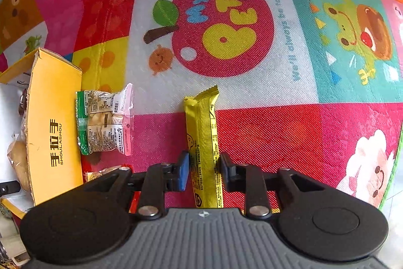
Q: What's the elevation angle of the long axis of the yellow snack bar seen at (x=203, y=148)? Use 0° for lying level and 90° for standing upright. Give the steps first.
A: Ends: upper (x=197, y=87); lower (x=209, y=208)
Axis, lower to upper (right, down, forward): [-0.10, -0.99, 0.03]
Up: [-0.15, -0.03, -0.99]
Result: 1°
